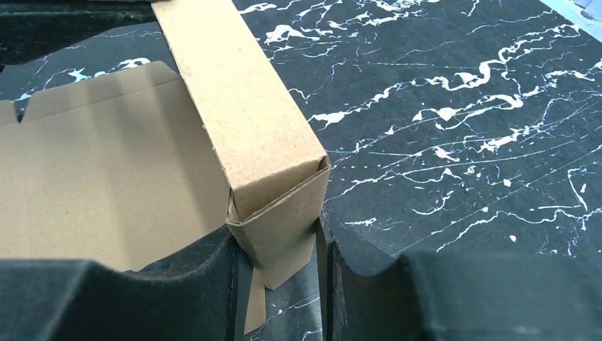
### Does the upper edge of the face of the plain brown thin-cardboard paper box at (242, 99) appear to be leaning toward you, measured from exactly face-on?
no

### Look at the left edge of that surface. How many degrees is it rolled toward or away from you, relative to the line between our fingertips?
toward by 4 degrees

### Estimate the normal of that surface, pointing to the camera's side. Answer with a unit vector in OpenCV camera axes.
(0.08, -0.50, -0.86)

